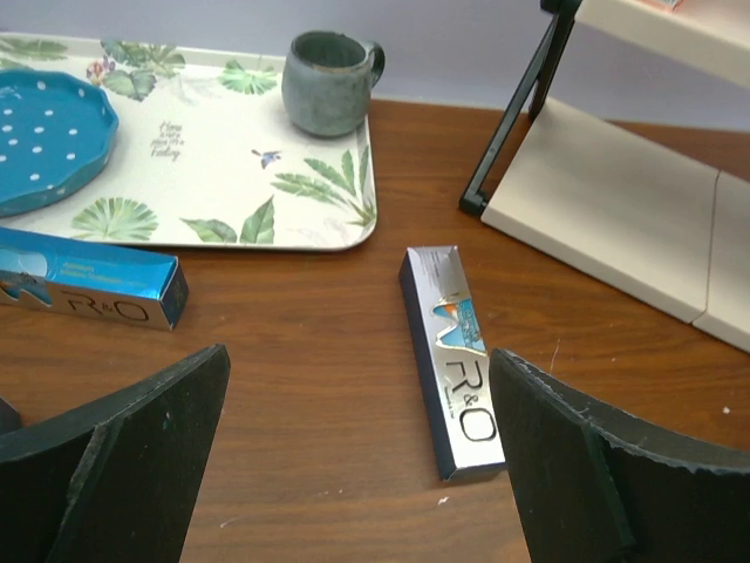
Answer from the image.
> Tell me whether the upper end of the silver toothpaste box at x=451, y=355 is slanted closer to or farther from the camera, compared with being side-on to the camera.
farther
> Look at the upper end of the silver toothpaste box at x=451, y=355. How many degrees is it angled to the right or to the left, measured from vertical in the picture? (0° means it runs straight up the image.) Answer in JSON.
{"direction": "left", "degrees": 11}
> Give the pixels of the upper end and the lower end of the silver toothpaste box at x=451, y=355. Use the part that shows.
x=429, y=243 and x=473, y=475
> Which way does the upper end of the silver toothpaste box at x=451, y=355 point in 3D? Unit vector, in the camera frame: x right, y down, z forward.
(-0.09, -0.83, 0.54)
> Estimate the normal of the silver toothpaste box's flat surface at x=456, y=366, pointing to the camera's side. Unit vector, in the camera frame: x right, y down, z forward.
(0.13, -0.56, -0.82)
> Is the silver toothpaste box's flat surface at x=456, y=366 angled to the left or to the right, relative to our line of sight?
right
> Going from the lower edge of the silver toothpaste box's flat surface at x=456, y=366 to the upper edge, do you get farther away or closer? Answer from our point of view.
farther away
